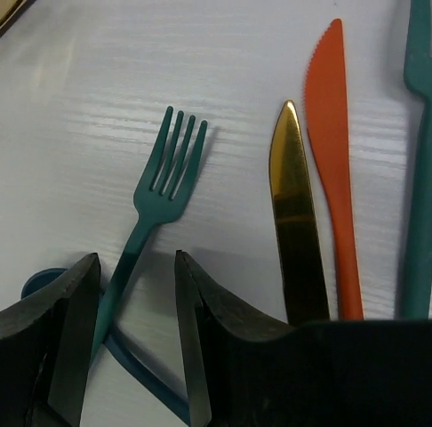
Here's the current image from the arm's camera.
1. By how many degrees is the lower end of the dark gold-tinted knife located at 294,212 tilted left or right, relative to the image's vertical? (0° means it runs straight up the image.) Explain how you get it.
Ends: lower 308,326; upper 279,102
Result: right by 7 degrees
